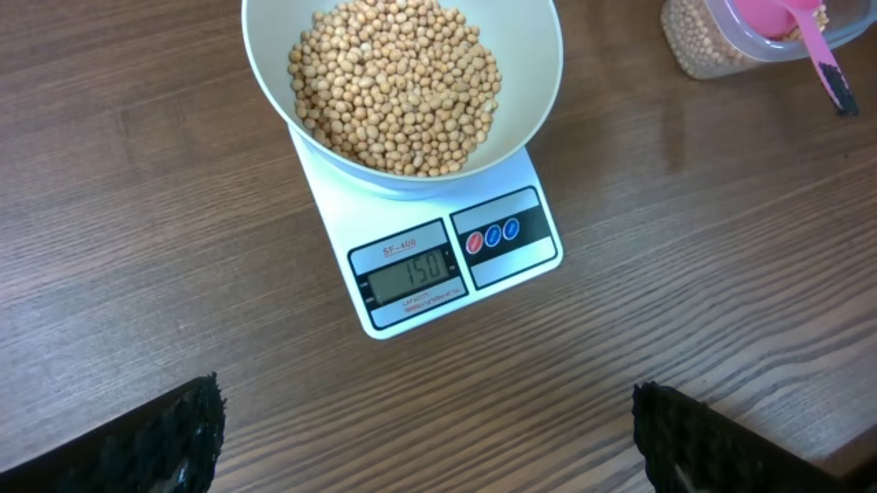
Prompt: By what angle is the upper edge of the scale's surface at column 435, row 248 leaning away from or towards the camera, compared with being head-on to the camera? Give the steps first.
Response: Normal (right, down, forward): x=0.24, y=-0.04, z=-0.97
Result: 2° away

